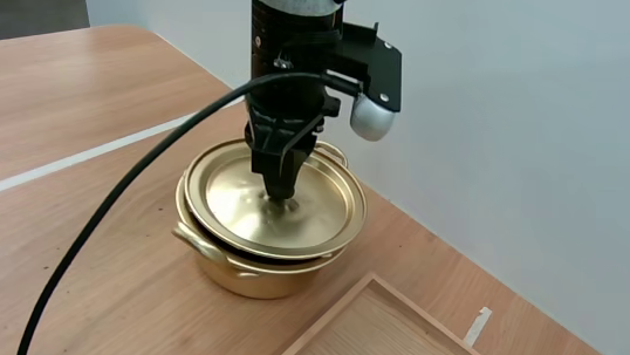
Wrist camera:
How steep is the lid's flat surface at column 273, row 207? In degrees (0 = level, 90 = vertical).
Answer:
2°.
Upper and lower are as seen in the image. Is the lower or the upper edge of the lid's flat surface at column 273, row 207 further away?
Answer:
The upper edge.
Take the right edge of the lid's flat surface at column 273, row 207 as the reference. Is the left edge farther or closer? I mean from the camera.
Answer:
Closer.
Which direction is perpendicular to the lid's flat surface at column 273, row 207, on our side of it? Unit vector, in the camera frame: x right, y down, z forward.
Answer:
[0.27, -0.74, -0.62]
